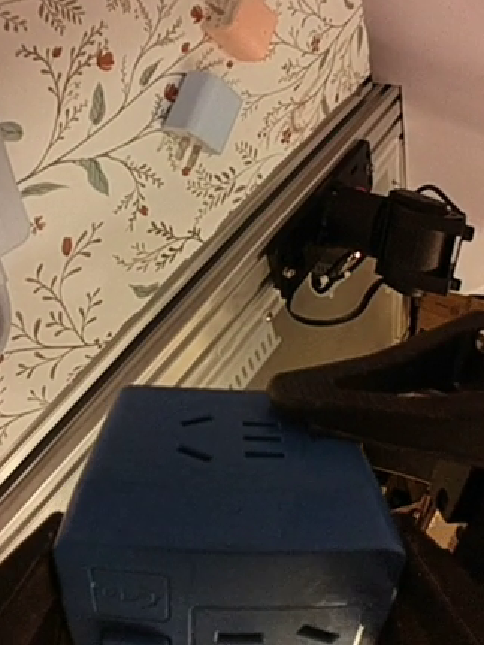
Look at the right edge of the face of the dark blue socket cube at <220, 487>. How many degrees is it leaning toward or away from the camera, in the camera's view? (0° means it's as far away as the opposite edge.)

Away by 3 degrees

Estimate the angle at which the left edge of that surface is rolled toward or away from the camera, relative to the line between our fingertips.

Toward by 2 degrees

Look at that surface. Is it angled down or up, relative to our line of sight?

Up

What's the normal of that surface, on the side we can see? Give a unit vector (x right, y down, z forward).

(0.05, -0.94, -0.34)

